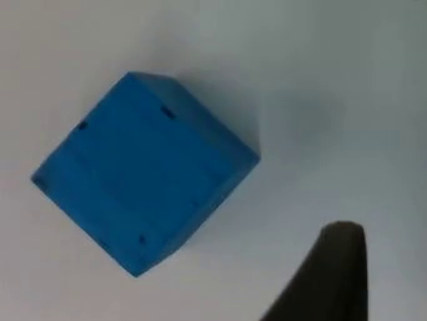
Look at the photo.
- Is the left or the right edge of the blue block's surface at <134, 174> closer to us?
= right
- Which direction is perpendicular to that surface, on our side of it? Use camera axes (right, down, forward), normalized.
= (-0.24, 0.07, -0.97)
